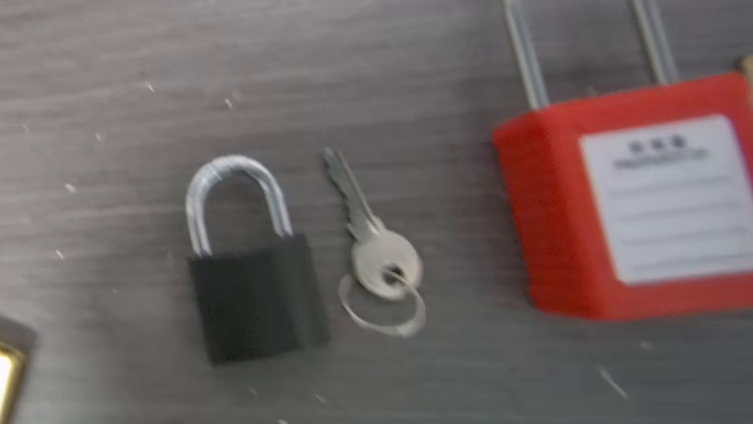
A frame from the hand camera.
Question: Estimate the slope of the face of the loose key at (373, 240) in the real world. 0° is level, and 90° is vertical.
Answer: 4°.

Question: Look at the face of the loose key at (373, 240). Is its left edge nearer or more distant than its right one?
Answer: Nearer.

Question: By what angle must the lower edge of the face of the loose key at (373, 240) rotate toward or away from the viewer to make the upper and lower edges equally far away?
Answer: Turn it 5° away from the viewer.

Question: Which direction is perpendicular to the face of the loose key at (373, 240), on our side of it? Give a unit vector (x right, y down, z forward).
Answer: (0.39, -0.13, -0.91)

